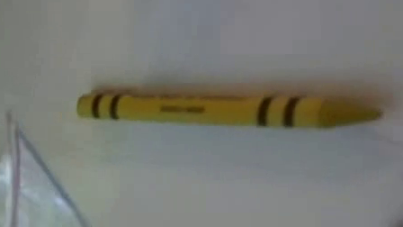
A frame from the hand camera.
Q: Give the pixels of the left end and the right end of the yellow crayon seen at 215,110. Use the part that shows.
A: 76,105 and 380,116
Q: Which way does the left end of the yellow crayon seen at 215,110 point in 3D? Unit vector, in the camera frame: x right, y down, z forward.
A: x=-0.91, y=-0.10, z=0.40
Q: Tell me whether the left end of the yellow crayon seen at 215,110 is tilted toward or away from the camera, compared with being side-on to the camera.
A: Away from the camera.
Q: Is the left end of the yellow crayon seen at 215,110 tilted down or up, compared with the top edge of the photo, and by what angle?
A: Up by 2°.
